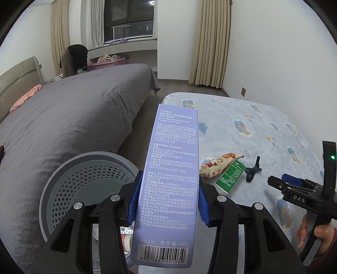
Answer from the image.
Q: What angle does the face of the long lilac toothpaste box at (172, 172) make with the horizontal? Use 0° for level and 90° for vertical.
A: 14°
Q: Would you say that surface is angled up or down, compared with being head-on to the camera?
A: Up
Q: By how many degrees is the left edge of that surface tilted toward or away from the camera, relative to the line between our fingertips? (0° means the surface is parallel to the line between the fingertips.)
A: 5° toward
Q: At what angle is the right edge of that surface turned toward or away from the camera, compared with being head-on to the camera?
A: 7° away
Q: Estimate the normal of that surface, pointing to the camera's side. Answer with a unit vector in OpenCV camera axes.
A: [0.09, -0.56, -0.82]
